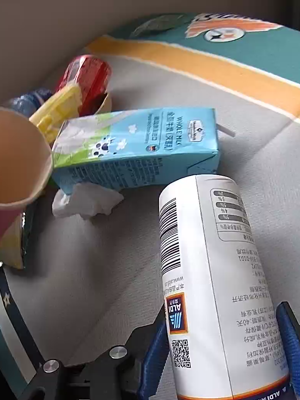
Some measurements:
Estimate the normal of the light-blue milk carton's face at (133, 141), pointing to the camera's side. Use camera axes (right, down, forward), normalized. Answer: [-0.12, -0.46, -0.88]
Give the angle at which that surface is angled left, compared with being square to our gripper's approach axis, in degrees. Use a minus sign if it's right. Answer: -12
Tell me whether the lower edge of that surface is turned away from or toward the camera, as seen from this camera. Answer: Toward.
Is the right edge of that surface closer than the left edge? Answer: Yes.
